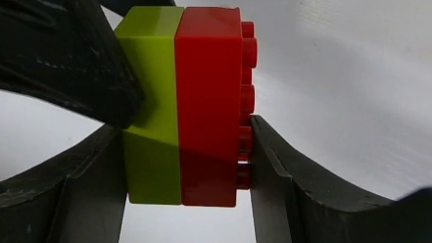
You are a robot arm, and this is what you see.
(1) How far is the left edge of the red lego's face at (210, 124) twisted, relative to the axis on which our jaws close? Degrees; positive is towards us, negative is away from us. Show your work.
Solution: Normal (right, down, forward): (-0.04, 0.53, -0.85)
Line between the fingertips: (1.00, 0.00, 0.02)
Result: -3
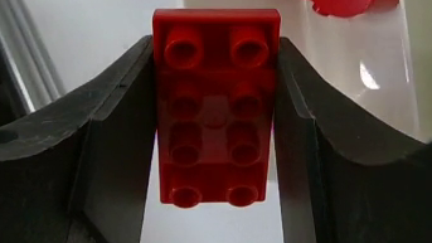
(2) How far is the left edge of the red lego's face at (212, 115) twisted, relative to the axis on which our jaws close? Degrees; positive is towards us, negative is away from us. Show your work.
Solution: Normal (right, down, forward): (-0.01, 0.54, -0.84)
Line between the fingertips: (1.00, 0.01, -0.04)
Result: 2
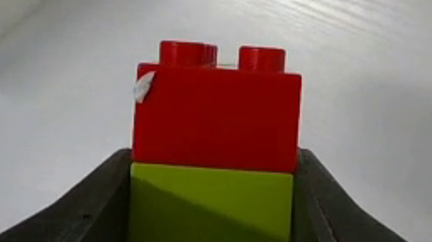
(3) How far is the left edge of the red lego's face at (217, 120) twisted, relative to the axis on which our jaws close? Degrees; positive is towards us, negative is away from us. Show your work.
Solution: Normal (right, down, forward): (-0.05, 0.03, -1.00)
Line between the fingertips: (1.00, 0.00, -0.04)
Result: -1
